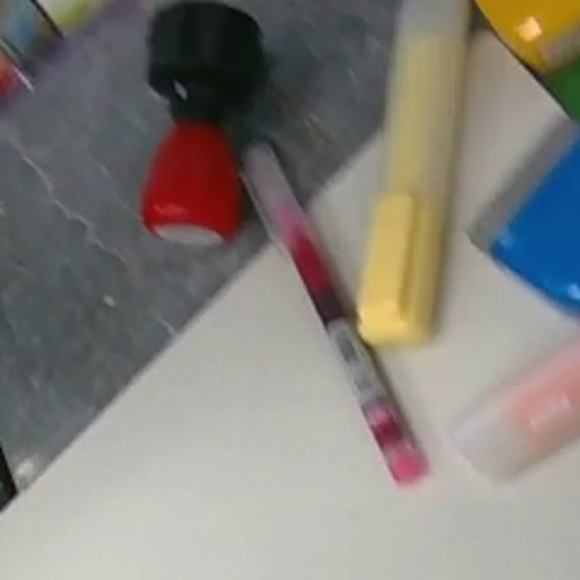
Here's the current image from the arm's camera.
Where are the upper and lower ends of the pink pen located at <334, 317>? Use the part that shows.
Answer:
<248, 143> and <415, 480>
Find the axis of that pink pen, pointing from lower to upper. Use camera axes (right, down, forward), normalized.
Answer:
[-0.36, -0.71, 0.61]
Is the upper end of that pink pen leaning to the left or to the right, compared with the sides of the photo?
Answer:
Left
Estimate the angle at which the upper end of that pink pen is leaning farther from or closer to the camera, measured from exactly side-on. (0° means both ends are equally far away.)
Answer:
36° farther
